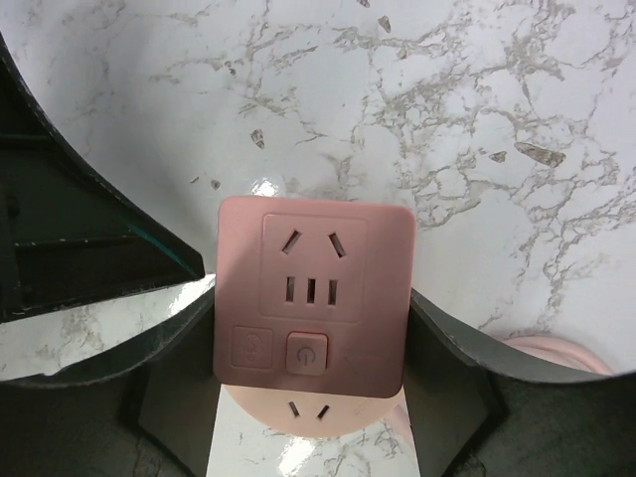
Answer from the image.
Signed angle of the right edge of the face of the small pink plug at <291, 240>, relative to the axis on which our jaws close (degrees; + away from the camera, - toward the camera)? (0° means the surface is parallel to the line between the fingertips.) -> -2
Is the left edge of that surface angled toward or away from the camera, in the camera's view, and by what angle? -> away by 6 degrees
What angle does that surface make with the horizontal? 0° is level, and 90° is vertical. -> 3 degrees
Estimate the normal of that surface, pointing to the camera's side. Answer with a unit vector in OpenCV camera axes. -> [-0.03, 0.07, -1.00]
